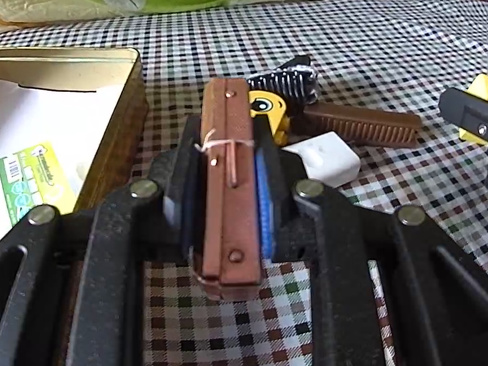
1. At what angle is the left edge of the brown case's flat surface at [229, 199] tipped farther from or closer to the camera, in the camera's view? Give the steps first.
Normal (right, down, forward): x=0.08, y=-0.47, z=-0.88
Result: closer to the camera by 3 degrees
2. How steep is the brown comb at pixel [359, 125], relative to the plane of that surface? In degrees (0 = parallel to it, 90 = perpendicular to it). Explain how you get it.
Ends: left [298, 114]; right [420, 135]
Axis, right to left (right, down, forward): x=-0.95, y=-0.26, z=0.14
Other normal: x=0.08, y=-0.47, z=-0.88
Result: 4 degrees
